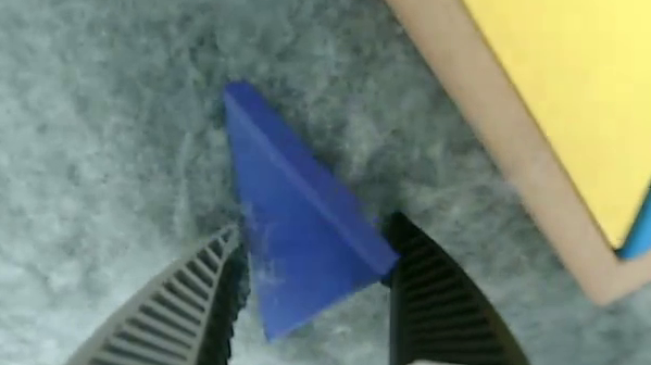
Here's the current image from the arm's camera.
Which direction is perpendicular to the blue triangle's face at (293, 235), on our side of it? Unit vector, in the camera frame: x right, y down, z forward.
(-0.38, 0.47, -0.80)
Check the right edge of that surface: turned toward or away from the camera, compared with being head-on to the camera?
Toward the camera
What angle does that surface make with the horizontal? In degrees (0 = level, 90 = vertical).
28 deg
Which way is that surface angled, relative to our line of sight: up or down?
Down
